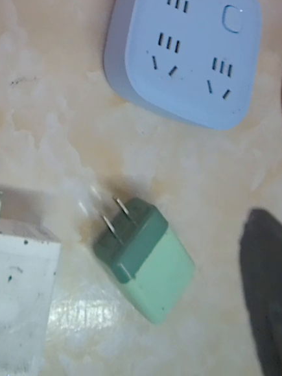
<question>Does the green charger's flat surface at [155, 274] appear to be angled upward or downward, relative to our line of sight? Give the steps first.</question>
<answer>Normal (right, down, forward): [0.56, 0.22, -0.80]
Result: down</answer>
